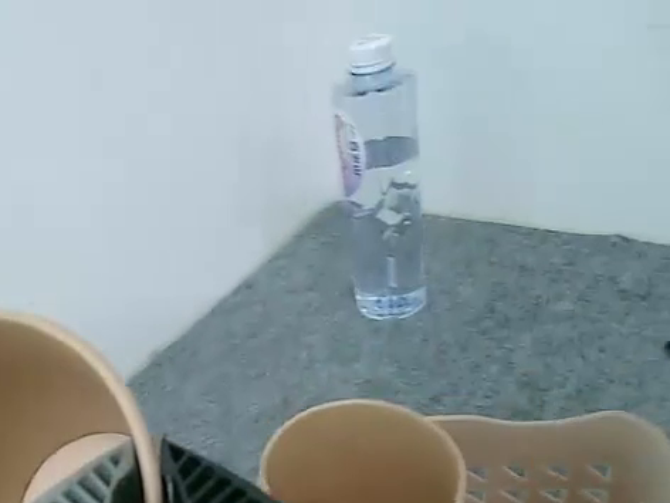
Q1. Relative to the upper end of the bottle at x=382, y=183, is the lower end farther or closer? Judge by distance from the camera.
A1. Farther

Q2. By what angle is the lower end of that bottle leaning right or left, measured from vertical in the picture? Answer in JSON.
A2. {"direction": "right", "degrees": 4}

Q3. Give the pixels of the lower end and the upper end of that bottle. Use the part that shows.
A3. x=392, y=318 and x=372, y=35

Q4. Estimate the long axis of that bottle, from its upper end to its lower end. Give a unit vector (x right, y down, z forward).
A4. (0.12, 0.86, 0.49)

